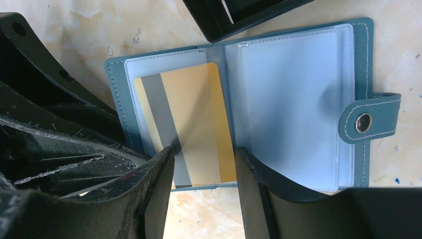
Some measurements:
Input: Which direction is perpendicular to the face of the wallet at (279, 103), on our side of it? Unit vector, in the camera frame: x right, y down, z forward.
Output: (-0.15, 0.25, -0.96)
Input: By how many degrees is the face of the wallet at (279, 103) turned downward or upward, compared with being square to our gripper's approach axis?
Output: 35° up.
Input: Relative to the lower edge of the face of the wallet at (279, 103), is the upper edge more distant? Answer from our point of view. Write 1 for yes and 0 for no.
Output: 0
